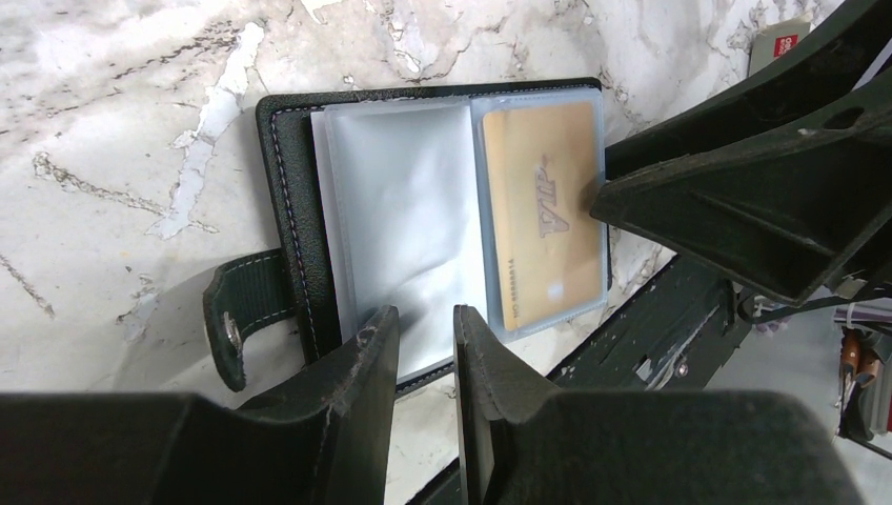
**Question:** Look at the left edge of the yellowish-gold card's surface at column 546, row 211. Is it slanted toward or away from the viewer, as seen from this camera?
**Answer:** toward

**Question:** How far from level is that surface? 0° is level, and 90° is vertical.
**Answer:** 5°

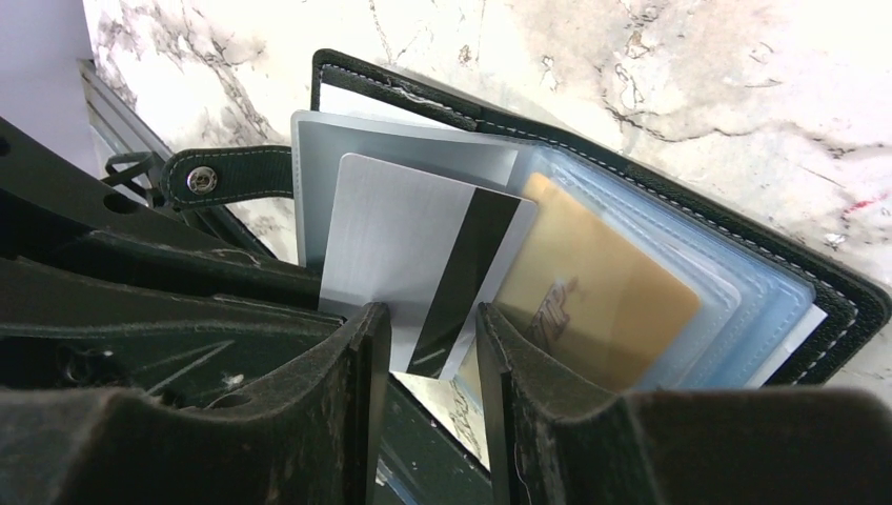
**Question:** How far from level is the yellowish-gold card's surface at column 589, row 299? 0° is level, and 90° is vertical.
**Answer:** 4°

